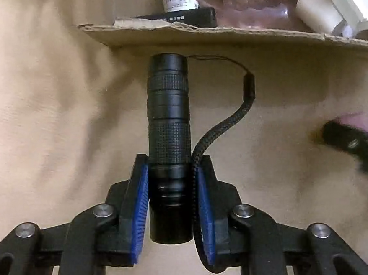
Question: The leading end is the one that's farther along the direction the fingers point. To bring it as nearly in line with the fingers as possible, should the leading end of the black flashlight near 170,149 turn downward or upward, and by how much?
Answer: turn it downward by 60 degrees

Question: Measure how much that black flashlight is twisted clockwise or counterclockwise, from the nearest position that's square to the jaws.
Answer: counterclockwise by 1 degree

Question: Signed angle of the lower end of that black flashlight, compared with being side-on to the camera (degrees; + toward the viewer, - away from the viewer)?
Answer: 3

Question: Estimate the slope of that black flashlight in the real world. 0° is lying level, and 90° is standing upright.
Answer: 0 degrees

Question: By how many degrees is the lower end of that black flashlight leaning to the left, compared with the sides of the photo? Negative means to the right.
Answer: -1

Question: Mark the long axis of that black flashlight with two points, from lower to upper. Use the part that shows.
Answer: 172,244 and 169,52

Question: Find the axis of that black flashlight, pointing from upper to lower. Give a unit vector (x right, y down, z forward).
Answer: x=0.02, y=1.00, z=-0.08

